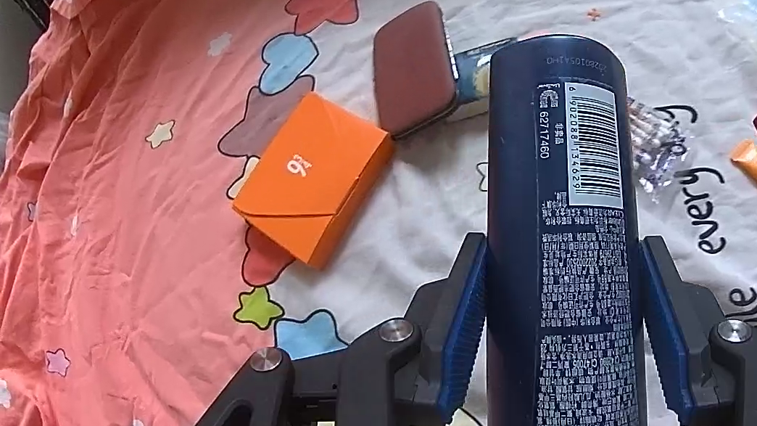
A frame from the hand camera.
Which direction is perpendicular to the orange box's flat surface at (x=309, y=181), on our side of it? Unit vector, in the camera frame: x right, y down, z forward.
(-0.27, -0.30, -0.91)
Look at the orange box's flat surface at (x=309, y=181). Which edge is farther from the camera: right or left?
left
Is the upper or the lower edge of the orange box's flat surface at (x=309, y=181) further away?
upper
